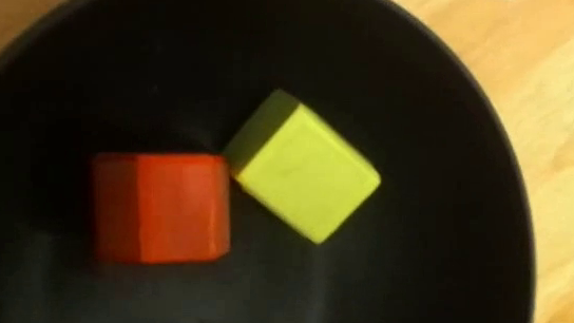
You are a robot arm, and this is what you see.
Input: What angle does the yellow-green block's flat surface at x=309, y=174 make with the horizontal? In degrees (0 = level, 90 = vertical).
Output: 26 degrees
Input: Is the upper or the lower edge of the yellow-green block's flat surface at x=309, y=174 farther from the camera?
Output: lower
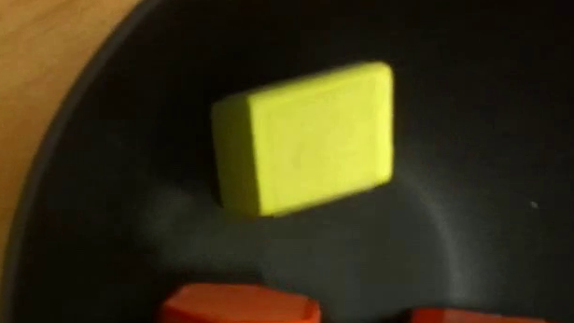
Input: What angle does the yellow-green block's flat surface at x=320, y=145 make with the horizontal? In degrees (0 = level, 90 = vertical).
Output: 15 degrees
